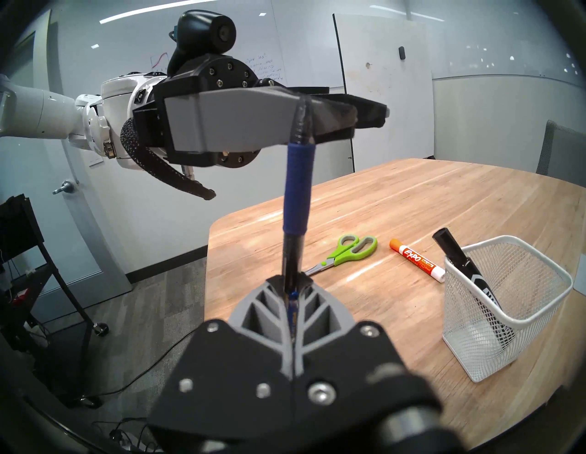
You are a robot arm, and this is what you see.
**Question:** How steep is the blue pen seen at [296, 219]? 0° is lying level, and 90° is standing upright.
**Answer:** 75°

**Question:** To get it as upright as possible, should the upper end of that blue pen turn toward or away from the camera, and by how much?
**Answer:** Turn it 4° toward the camera

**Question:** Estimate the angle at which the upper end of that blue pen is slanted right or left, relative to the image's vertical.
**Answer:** 5° right

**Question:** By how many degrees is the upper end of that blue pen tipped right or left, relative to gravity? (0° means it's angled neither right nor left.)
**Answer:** 15° right

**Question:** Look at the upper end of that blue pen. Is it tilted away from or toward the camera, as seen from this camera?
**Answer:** Toward

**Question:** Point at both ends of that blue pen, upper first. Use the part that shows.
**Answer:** [305, 96] and [286, 339]

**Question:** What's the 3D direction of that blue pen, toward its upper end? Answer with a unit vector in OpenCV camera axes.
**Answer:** x=0.07, y=-0.93, z=-0.36

